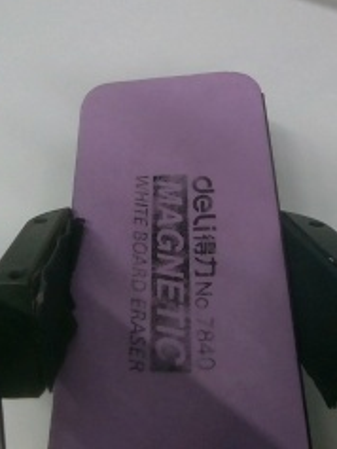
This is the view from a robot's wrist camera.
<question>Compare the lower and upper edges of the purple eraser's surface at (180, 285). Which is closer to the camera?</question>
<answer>Lower</answer>
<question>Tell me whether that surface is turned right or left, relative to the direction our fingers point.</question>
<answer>Left</answer>
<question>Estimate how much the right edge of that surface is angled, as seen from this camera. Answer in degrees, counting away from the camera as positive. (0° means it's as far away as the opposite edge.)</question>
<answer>-2</answer>
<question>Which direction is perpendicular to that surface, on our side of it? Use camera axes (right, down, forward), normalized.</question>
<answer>x=-0.07, y=-0.34, z=-0.94</answer>
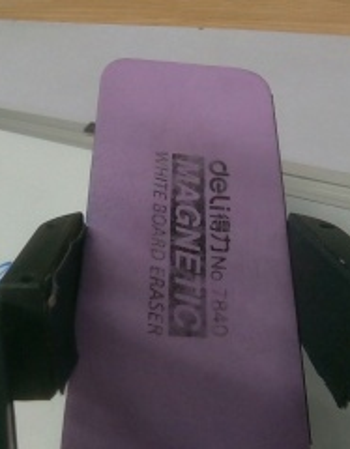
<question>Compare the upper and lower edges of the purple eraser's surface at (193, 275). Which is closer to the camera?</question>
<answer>Lower</answer>
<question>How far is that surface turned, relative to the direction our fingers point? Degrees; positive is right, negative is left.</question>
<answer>1</answer>
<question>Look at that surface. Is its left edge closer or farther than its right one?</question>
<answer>Closer</answer>
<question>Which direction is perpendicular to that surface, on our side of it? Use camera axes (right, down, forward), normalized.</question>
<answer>x=0.09, y=-0.39, z=-0.92</answer>
